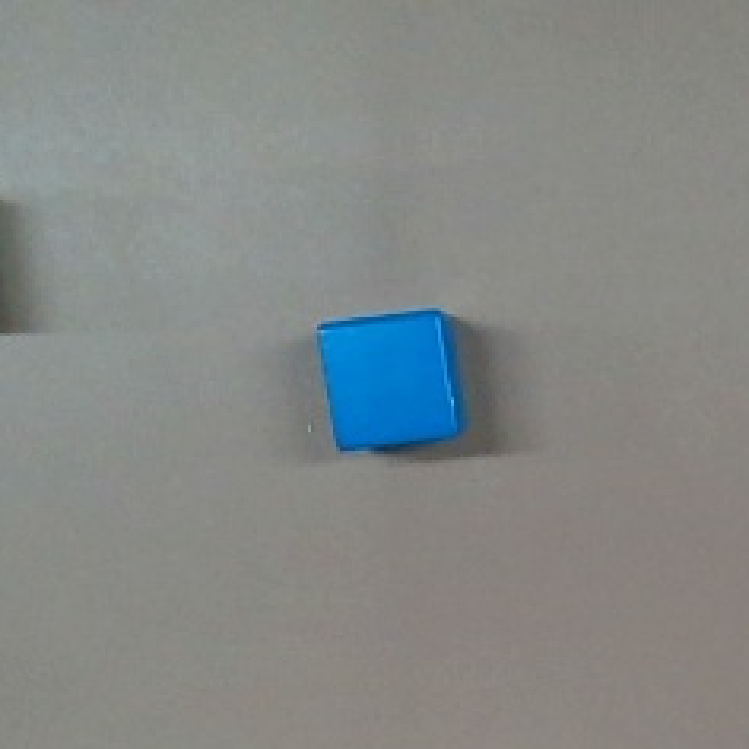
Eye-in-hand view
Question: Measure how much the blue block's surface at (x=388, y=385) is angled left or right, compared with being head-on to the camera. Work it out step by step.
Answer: Normal (right, down, forward): x=-0.22, y=0.10, z=-0.97
Result: left by 12 degrees

